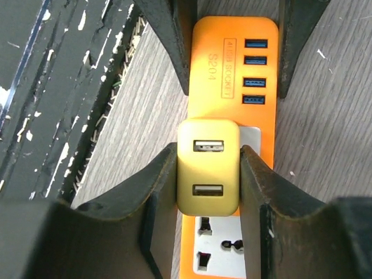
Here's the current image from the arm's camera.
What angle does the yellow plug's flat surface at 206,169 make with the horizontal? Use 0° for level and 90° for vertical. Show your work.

Normal (right, down, forward): (-0.09, 0.01, -1.00)
Up: (-0.18, 0.07, -0.98)
Result: 7 deg

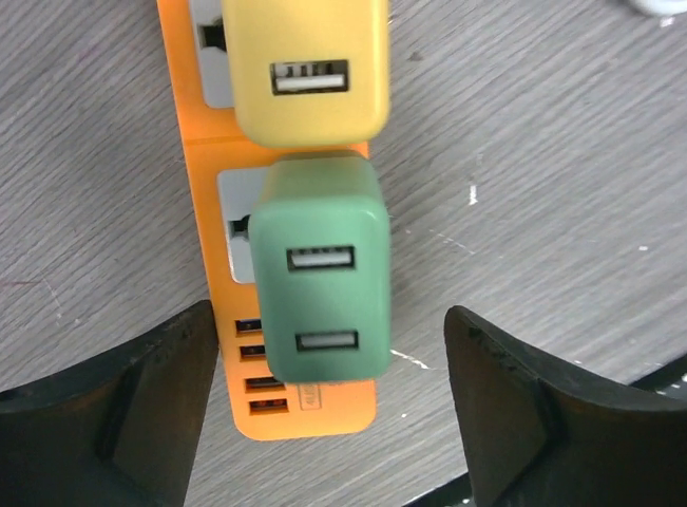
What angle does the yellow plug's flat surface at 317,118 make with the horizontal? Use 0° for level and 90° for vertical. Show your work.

Normal (right, down, forward): (0.05, 0.40, -0.91)
Up: (0.07, 0.38, -0.92)
Result: 2 deg

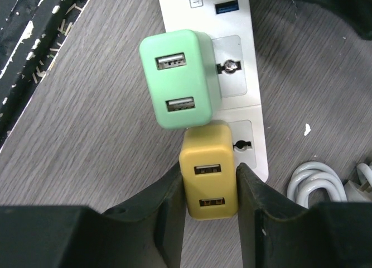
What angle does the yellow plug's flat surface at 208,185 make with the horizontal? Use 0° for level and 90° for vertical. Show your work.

Normal (right, down, forward): (-0.12, 0.27, -0.96)
Up: (0.13, 0.20, -0.97)
Result: 15 deg

